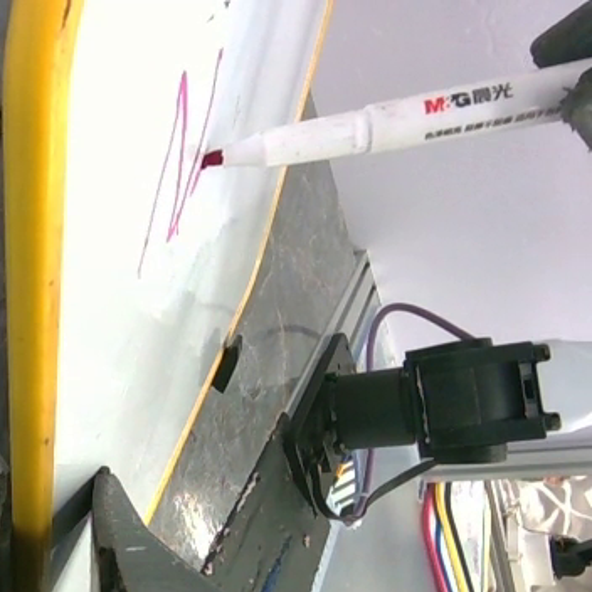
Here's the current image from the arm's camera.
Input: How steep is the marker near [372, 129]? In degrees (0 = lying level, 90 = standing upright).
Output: 78 deg.
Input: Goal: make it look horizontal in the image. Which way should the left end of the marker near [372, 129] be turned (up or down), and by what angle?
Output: Turn it up by 11 deg.
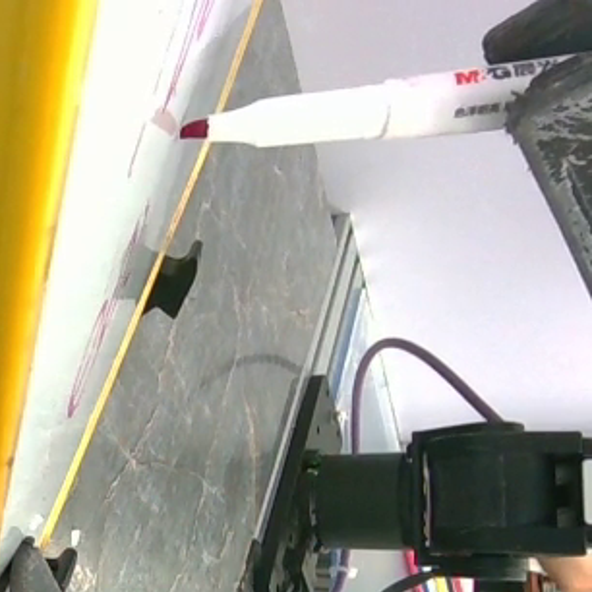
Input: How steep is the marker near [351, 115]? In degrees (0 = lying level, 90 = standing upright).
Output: 73 deg.
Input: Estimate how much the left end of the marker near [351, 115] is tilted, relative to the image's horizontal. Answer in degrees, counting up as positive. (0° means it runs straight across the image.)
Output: -6
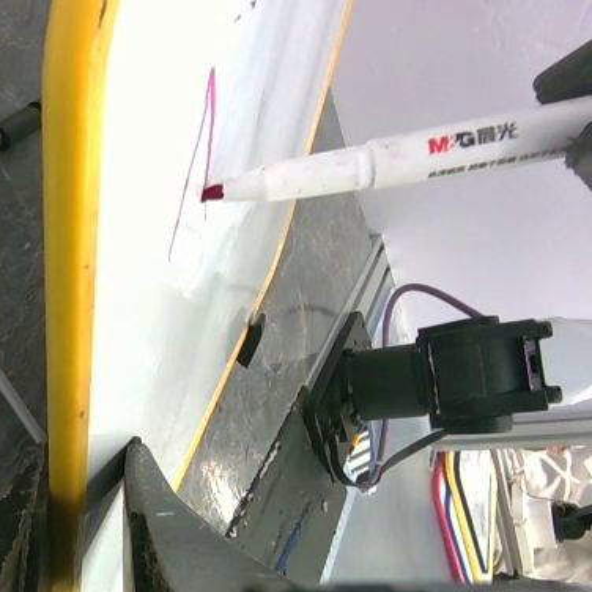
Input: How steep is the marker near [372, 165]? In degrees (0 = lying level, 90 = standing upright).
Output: 71 deg.
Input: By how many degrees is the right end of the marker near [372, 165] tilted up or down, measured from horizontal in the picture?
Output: Up by 11 deg.
